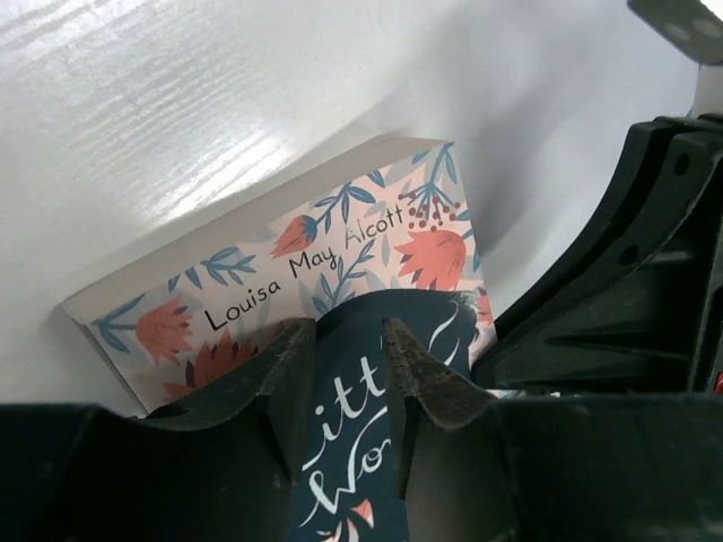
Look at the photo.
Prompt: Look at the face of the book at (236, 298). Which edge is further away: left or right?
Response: right

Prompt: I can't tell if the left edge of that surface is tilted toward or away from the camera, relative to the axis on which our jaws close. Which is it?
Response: toward

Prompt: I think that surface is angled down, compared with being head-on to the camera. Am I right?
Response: yep

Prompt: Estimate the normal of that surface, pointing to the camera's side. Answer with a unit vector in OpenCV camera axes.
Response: x=0.61, y=0.19, z=-0.77

